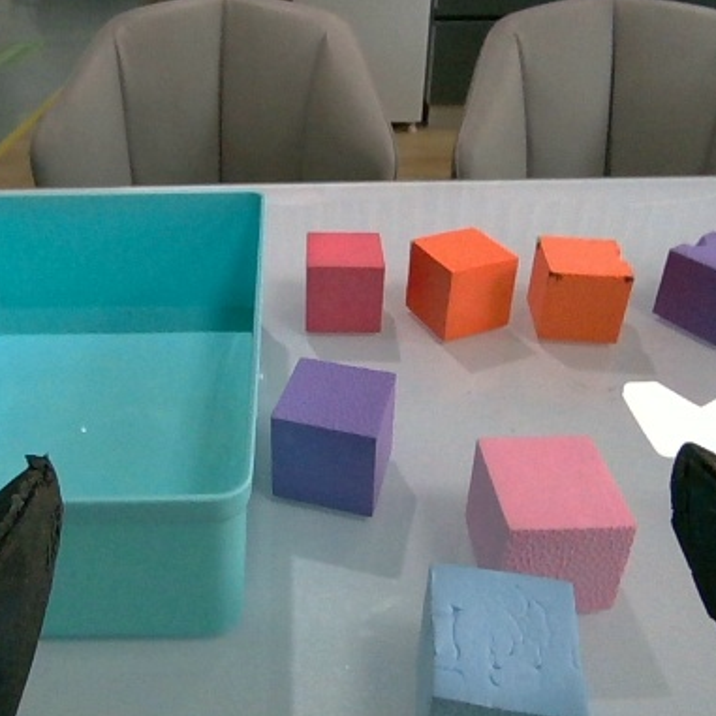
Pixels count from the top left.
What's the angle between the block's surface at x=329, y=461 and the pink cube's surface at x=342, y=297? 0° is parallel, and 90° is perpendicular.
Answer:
15 degrees
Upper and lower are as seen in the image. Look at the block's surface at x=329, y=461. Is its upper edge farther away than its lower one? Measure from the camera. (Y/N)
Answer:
N
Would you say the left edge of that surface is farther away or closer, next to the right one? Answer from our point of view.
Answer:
farther away
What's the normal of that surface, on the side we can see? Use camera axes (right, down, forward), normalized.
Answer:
[-0.18, 0.60, -0.78]
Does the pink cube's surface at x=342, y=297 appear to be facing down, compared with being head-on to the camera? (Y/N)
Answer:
Y
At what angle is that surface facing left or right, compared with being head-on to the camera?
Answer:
right by 4 degrees
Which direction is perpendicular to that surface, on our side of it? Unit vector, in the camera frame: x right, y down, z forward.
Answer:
[0.08, 0.61, -0.79]
